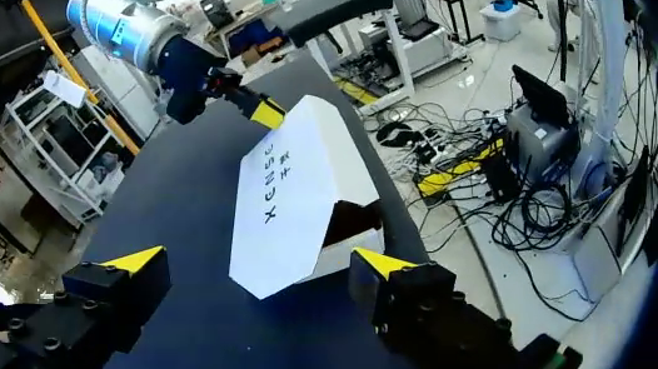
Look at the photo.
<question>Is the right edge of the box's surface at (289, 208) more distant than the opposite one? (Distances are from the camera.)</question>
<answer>no</answer>
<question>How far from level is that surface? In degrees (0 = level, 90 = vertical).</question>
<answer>24 degrees</answer>
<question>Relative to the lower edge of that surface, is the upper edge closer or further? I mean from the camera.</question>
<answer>further</answer>
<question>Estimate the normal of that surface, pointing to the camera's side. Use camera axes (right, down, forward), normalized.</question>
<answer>(-0.67, -0.44, -0.60)</answer>
